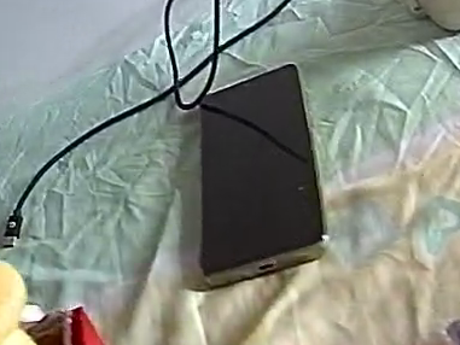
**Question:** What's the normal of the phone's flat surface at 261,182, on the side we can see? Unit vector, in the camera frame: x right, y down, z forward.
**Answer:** x=-0.35, y=-0.73, z=-0.58

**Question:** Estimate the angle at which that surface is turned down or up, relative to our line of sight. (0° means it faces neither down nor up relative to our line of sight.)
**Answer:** 50° up

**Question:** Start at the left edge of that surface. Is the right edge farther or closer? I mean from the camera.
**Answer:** closer

